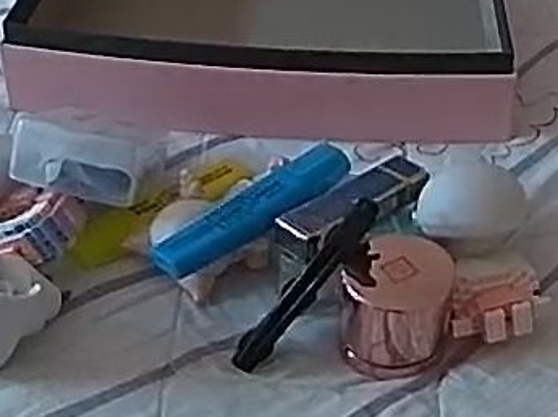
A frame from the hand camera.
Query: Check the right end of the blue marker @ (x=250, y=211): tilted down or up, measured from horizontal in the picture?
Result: up
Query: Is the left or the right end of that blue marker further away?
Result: right
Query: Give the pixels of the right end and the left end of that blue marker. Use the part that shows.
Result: (x=341, y=150) and (x=158, y=269)
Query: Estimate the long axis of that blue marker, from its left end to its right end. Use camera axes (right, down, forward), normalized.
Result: [0.73, -0.54, 0.42]
